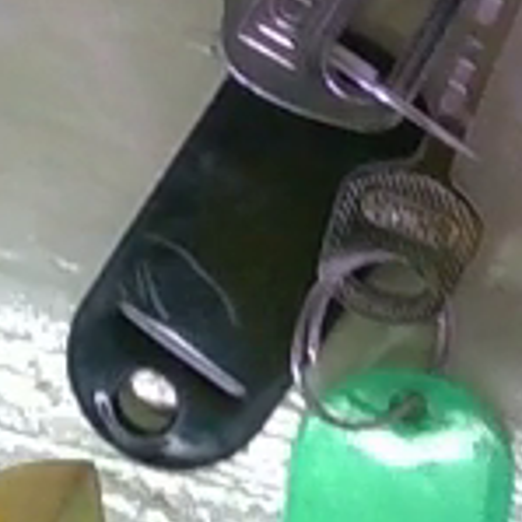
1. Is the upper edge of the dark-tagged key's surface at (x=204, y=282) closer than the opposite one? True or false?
True
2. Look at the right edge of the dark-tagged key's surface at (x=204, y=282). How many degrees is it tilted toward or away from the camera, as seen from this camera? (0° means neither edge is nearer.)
Toward the camera by 15 degrees
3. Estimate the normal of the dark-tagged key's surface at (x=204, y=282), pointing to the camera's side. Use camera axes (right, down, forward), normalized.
(-0.21, 0.26, -0.94)
